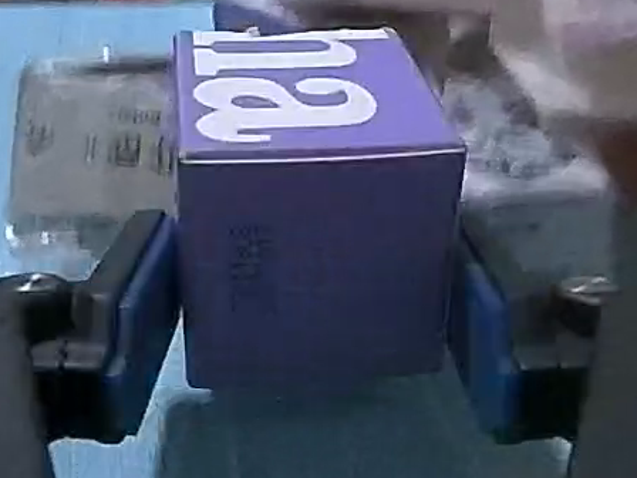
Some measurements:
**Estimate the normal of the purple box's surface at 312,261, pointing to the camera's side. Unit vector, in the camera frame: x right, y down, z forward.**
x=0.04, y=0.46, z=-0.89

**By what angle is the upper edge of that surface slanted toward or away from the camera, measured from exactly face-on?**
29° toward.

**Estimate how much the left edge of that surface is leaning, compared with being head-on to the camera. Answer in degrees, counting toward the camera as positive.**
2

